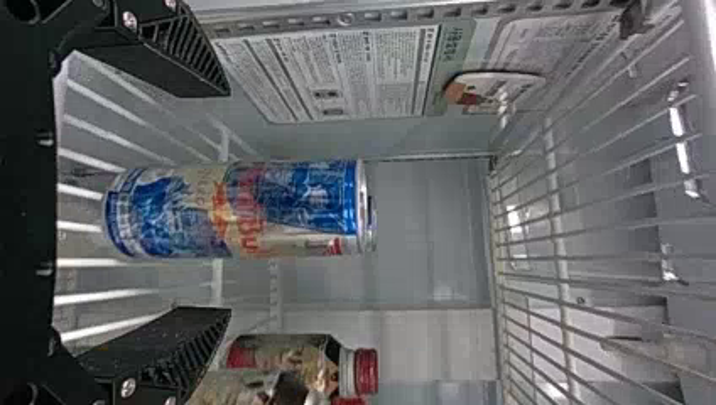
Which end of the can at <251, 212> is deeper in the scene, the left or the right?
Left
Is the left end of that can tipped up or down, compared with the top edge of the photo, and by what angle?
0°
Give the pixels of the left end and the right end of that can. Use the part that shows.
<103, 212> and <374, 211>
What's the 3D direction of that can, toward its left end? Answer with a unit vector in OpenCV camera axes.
(-1.00, 0.01, 0.08)
